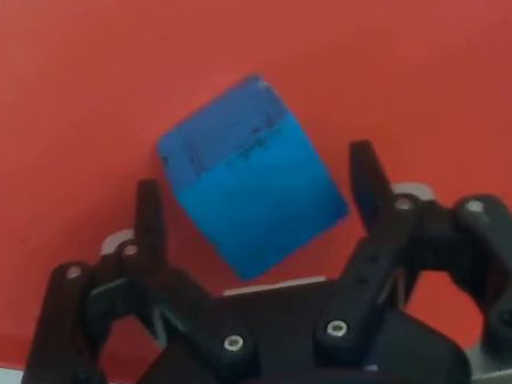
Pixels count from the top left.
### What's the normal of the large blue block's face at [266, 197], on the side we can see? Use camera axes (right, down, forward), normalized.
(0.20, 0.47, -0.86)

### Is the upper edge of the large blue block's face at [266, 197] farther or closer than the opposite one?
closer

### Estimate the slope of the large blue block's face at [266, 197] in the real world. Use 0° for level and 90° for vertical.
3°

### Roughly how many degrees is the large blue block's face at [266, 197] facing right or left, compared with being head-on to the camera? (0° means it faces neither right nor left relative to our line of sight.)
14° right

